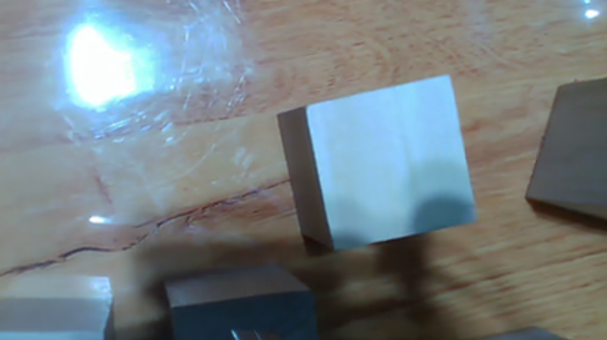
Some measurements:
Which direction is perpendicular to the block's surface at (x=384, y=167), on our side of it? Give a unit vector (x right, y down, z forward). x=0.22, y=0.02, z=-0.97
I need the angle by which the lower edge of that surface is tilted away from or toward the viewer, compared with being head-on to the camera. Away from the viewer by 1 degree.
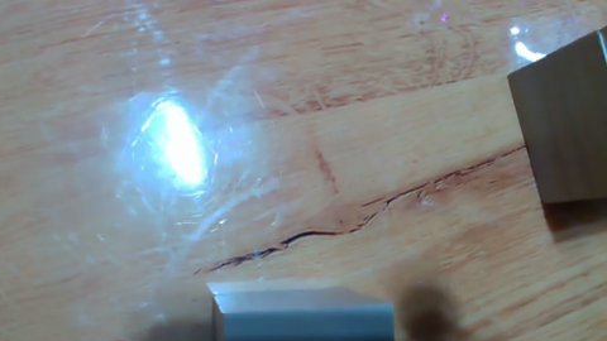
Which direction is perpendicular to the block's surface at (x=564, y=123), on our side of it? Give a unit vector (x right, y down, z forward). x=-0.94, y=0.25, z=-0.24
